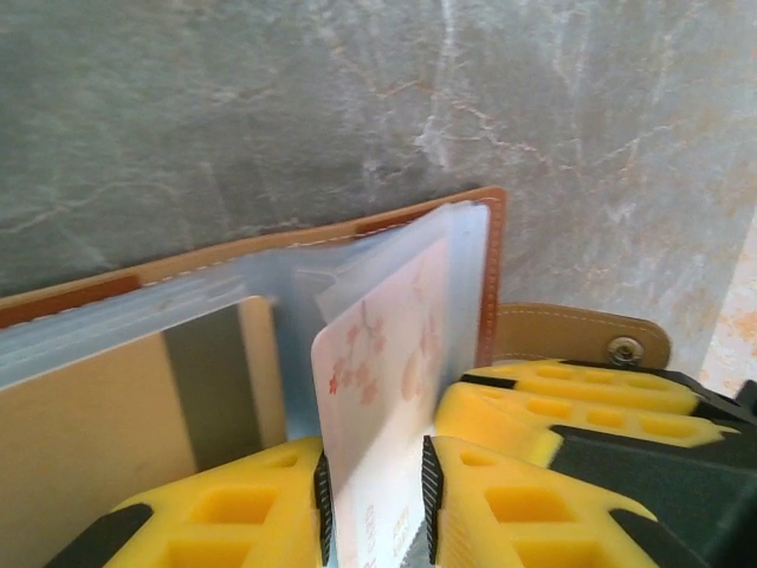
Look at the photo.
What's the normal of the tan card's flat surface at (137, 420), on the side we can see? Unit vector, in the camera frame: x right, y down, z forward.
[0.74, 0.19, -0.64]
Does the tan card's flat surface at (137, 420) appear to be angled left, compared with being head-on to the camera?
no
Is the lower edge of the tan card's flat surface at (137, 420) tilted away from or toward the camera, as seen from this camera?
away
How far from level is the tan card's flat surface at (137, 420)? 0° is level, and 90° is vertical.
6°
